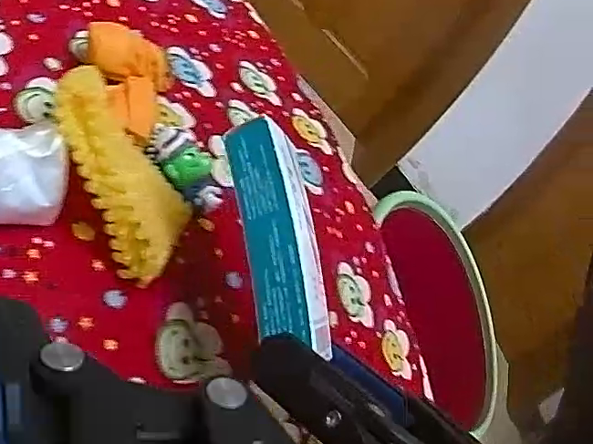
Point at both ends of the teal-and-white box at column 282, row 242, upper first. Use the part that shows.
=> column 252, row 120 and column 299, row 367
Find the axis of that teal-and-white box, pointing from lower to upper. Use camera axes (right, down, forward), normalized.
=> (-0.27, -0.94, 0.20)
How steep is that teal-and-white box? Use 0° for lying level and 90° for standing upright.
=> 12 degrees
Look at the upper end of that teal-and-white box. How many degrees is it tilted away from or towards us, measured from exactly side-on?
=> away from us by 11 degrees
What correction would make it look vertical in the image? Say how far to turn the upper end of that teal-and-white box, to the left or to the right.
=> turn it to the right by 11 degrees
